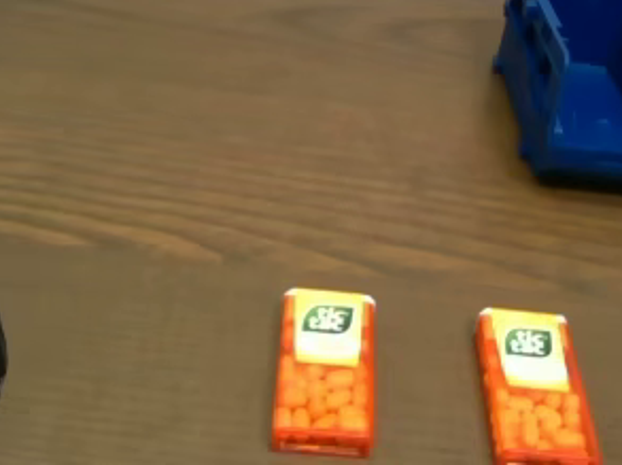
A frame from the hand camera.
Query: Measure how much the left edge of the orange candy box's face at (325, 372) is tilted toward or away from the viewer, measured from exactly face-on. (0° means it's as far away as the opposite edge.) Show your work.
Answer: Normal (right, down, forward): x=0.02, y=-0.67, z=-0.74
Result: toward by 2°
